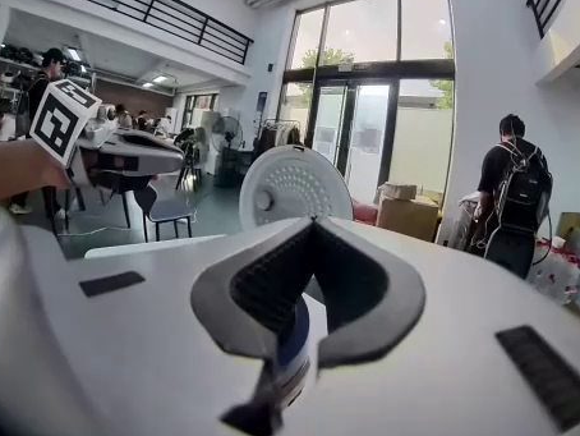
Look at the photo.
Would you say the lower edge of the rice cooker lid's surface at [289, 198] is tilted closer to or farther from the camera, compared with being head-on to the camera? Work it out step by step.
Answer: Normal (right, down, forward): (-0.55, 0.21, -0.81)
Result: Farther from the camera
